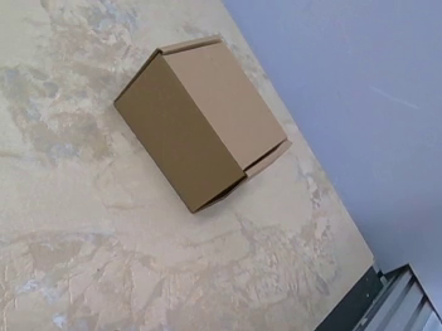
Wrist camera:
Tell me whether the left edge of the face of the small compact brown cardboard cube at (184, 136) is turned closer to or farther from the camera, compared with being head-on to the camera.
Farther.
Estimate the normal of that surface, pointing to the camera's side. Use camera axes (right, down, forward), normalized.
[-0.42, 0.27, -0.87]
